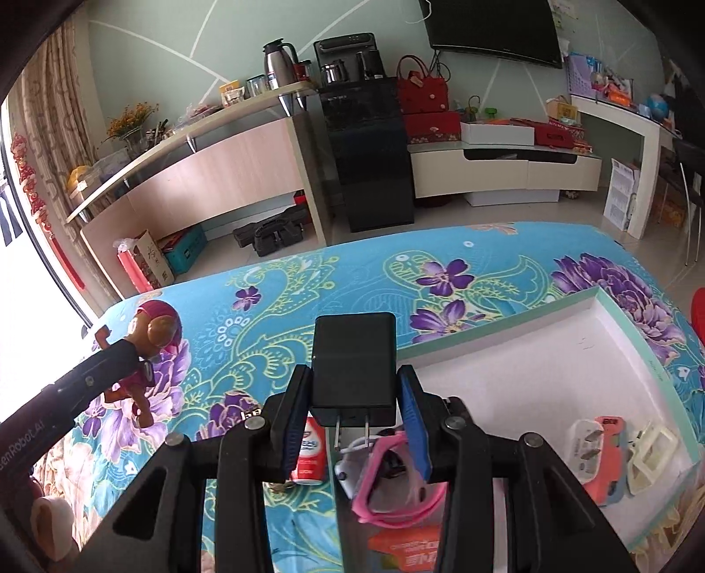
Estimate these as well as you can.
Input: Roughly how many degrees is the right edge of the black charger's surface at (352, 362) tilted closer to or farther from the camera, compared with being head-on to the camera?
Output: 6° closer to the camera
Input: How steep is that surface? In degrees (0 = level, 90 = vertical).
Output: 10°
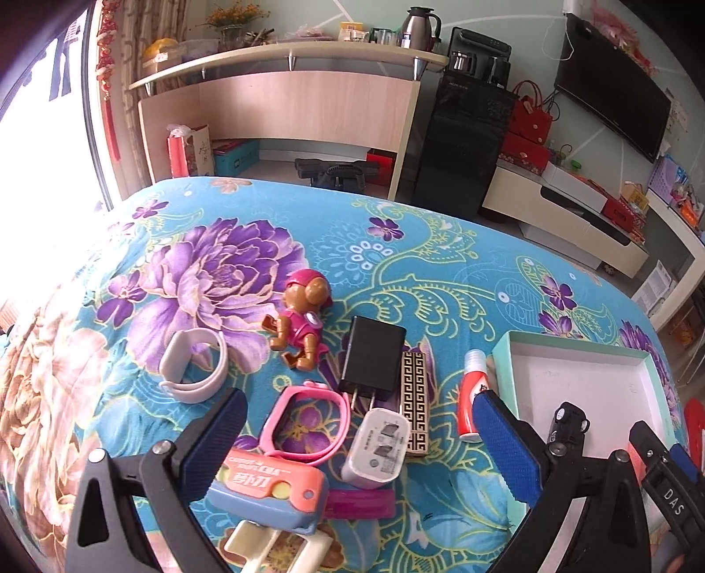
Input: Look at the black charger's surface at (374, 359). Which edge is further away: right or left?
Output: the right edge
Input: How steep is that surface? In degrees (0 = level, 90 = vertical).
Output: 7°
